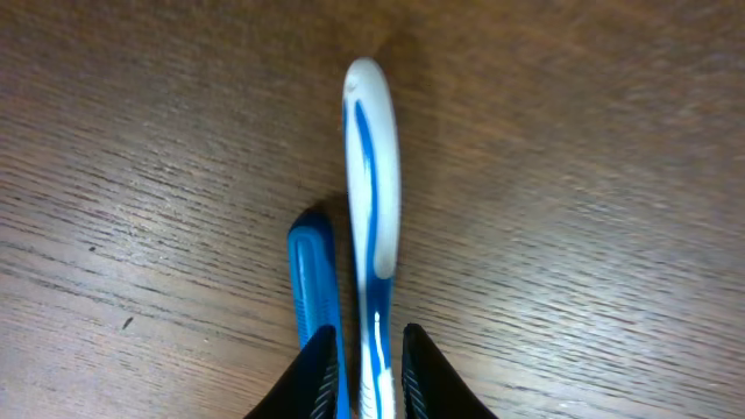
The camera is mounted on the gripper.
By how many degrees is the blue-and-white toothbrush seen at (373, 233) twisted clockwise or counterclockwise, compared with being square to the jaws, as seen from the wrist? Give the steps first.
Ends: upper (369, 58); lower (378, 418)
Axis, lower to upper (right, down, forward): [-0.02, -0.90, -0.44]
Fingers: [0.01, -0.44, 0.90]
Result: CCW by 2°
